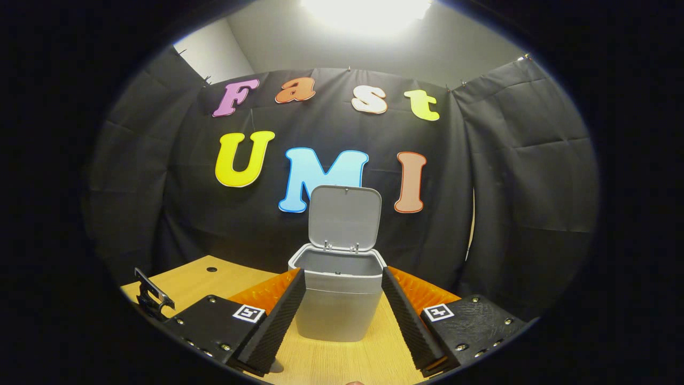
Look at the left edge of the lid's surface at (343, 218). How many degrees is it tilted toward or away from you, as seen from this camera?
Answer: Away from me by 1 degree
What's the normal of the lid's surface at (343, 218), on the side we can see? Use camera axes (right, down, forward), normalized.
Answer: [-0.02, 0.04, -1.00]
